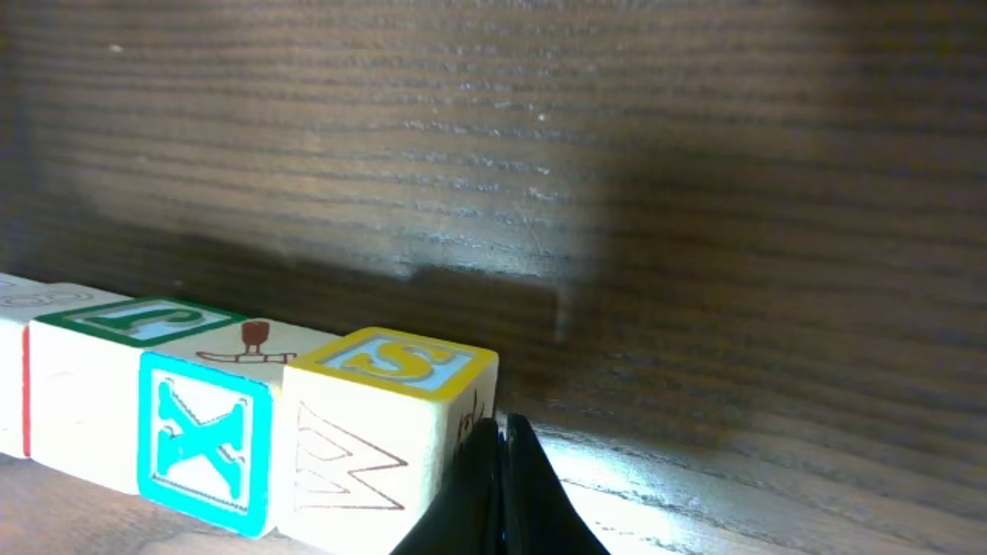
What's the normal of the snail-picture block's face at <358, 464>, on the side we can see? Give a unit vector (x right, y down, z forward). [-0.25, 0.13, -0.96]
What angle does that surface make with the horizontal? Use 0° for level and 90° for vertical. 3 degrees
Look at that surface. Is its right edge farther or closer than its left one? closer
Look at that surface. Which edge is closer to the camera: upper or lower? the upper edge
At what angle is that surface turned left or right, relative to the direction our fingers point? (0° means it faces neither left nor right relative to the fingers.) left by 15 degrees
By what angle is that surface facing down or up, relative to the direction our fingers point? up by 17 degrees
